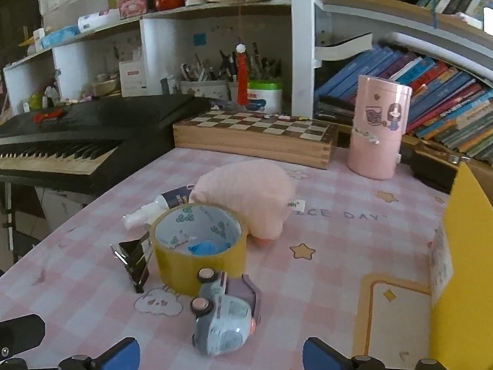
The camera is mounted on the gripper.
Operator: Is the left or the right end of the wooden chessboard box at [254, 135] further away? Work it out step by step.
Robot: Ends: left [173, 130]; right [335, 147]
Axis, right to left (right, down, forward): (-0.94, -0.15, 0.32)
Result: the left end
